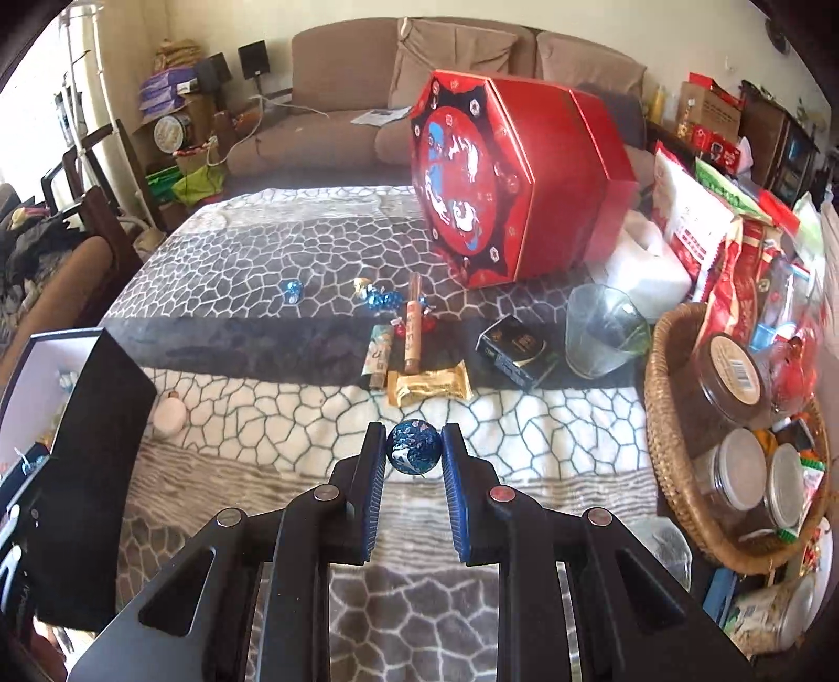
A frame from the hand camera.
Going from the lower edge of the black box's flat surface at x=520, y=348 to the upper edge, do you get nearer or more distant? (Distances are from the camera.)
more distant
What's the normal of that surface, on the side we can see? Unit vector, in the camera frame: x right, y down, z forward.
[0.03, -0.60, -0.80]
